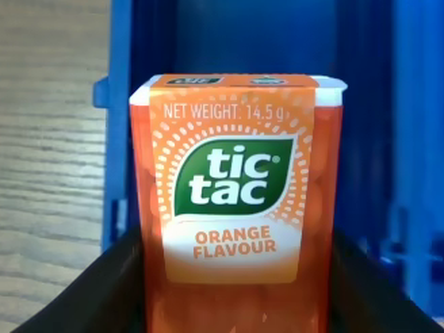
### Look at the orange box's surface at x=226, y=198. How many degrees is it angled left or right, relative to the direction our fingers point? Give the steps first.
Normal (right, down, forward): [0.00, 0.28, -0.96]
Fingers: [0.07, -0.59, 0.80]
Result: 5° right

